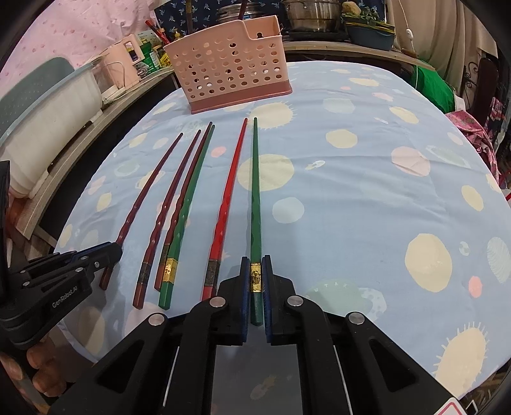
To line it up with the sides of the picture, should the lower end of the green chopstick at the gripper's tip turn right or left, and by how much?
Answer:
Turn it left by 1 degree
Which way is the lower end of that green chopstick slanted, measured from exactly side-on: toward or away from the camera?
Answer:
Toward
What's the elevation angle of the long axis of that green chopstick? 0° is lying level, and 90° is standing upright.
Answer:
3 degrees
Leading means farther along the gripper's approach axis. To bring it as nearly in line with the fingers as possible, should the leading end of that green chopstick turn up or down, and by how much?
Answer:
Turn it down by 37 degrees
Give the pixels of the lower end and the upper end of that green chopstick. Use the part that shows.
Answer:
<257, 325> and <254, 117>
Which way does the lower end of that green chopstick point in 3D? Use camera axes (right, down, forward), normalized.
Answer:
(0.01, 0.77, -0.64)
